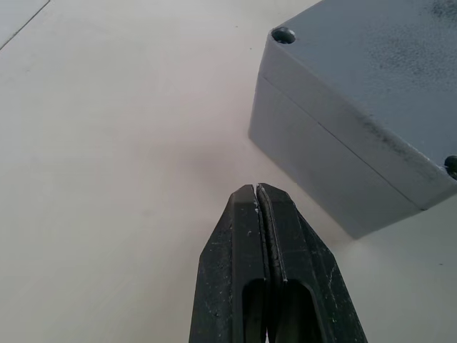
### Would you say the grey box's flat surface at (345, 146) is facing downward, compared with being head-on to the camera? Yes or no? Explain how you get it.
Normal (right, down, forward): x=-0.73, y=0.57, z=-0.38
Result: yes

